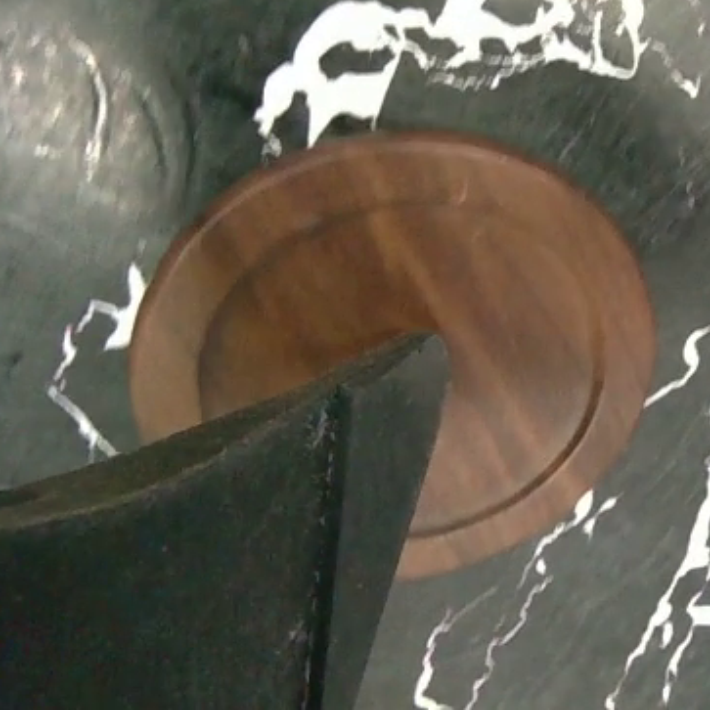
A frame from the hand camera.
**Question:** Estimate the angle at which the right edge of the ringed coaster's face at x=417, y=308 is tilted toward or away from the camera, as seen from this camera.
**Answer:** Away by 5 degrees

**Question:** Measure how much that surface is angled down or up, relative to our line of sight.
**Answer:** Down by 25 degrees

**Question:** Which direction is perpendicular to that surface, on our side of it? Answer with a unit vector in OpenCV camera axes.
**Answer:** [0.03, 0.47, -0.88]

